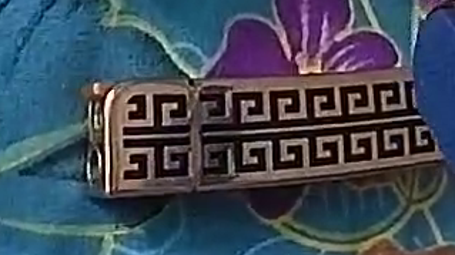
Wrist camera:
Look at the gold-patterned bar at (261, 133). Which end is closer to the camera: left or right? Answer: The left end
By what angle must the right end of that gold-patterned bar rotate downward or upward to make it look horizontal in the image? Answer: Turn it 4 deg downward
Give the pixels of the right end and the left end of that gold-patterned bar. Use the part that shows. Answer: (436, 115) and (86, 141)
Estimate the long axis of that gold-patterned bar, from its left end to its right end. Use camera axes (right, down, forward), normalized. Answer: [0.92, -0.04, 0.39]
